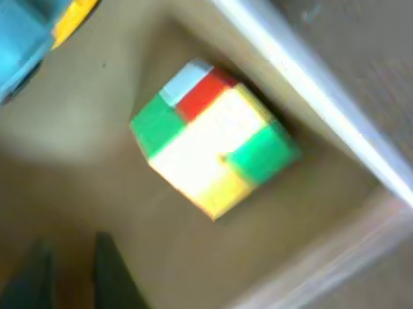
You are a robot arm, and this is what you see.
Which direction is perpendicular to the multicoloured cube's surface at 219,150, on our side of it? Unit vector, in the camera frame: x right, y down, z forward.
[0.31, 0.48, -0.82]

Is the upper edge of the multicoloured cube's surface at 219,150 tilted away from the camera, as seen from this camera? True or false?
false

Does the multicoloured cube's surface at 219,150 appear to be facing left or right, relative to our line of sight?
right

